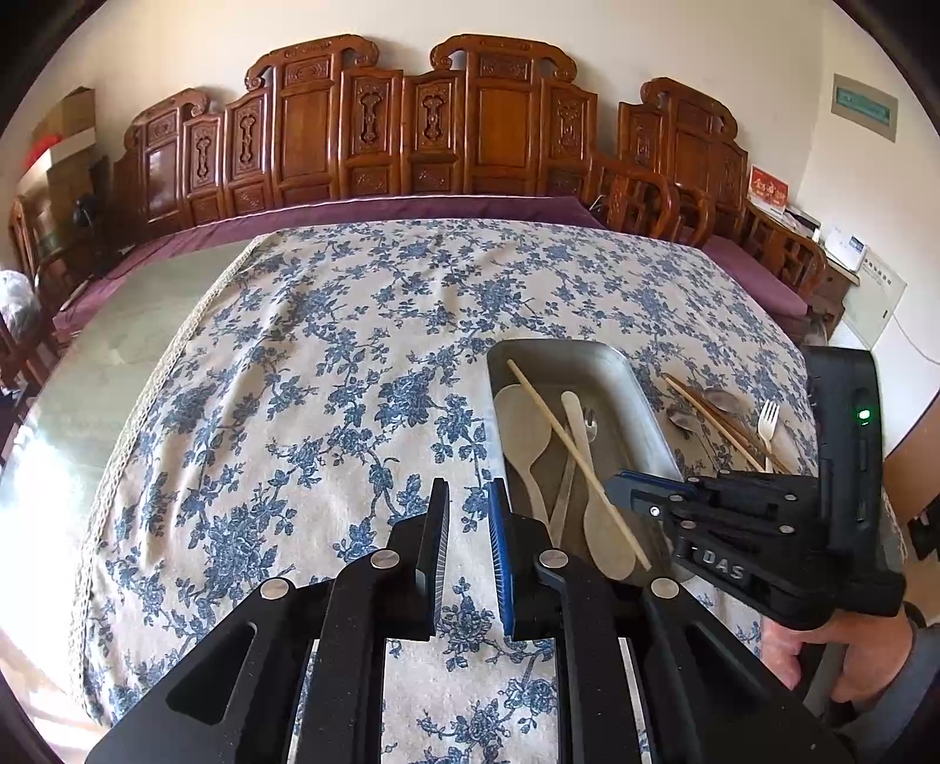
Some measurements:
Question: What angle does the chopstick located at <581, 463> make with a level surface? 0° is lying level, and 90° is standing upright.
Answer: 11°

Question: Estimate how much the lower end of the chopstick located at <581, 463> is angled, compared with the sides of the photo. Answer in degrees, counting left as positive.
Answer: -34

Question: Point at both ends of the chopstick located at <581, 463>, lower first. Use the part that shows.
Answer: <649, 569> and <509, 359>

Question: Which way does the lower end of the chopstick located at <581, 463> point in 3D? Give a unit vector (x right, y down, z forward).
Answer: [0.48, 0.75, -0.45]

